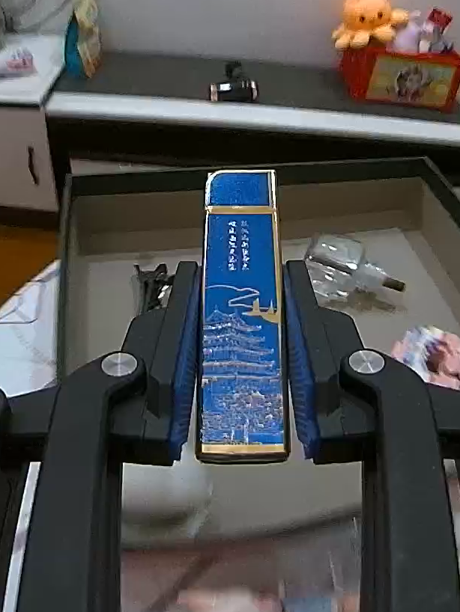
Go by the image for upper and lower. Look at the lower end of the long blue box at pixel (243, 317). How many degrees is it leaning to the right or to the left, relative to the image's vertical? 1 degree to the left
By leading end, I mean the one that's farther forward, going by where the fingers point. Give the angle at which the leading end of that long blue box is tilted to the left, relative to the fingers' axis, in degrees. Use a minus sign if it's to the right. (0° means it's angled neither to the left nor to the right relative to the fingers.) -2
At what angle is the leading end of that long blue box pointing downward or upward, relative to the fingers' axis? 26 degrees upward
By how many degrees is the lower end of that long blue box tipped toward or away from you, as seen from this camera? 32 degrees toward me
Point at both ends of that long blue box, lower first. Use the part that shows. (240, 464) and (244, 169)
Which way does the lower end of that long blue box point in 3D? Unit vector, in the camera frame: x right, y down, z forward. [-0.03, 0.87, -0.50]
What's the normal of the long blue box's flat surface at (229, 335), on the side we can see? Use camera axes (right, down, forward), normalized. [0.02, -0.49, -0.87]
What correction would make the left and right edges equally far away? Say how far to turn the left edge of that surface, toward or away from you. turn it 1 degree away from me
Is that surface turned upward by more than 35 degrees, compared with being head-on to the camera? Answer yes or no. no
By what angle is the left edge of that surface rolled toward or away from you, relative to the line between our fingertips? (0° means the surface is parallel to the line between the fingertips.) 1 degree toward me
